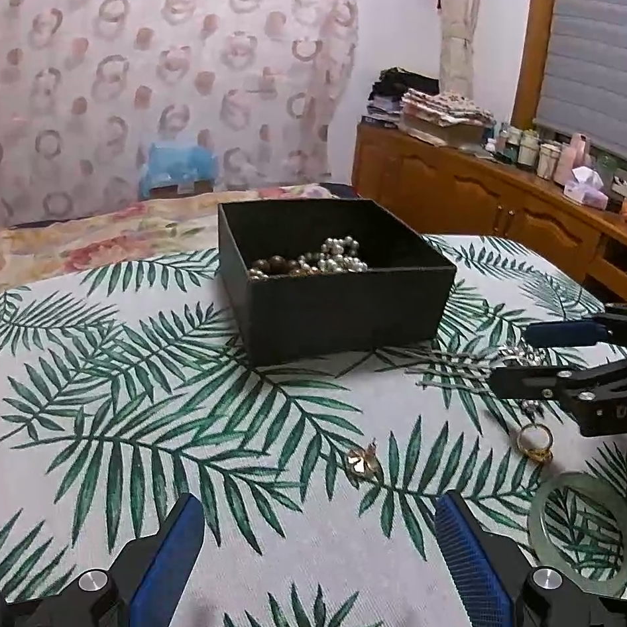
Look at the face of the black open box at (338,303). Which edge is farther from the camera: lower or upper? The lower edge.
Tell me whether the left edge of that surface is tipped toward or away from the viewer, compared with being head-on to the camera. Toward the viewer.
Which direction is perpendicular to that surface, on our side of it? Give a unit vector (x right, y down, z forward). (0.32, 0.55, -0.77)
